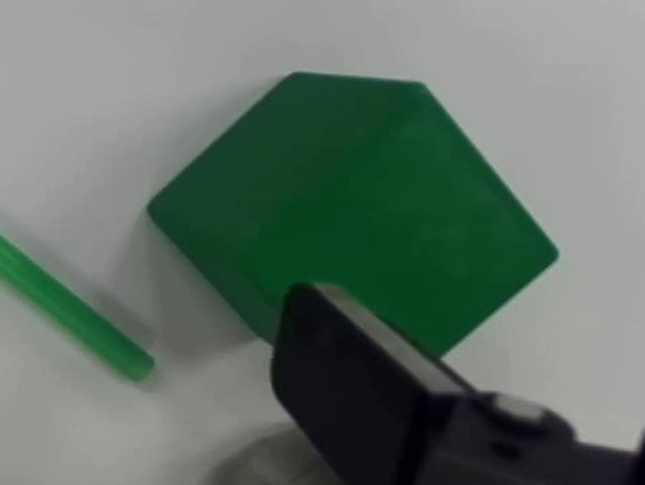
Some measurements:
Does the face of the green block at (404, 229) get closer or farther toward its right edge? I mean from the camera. Farther.
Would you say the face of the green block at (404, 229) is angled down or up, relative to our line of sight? Down.
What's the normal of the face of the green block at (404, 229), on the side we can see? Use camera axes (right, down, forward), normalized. x=0.41, y=0.26, z=-0.87
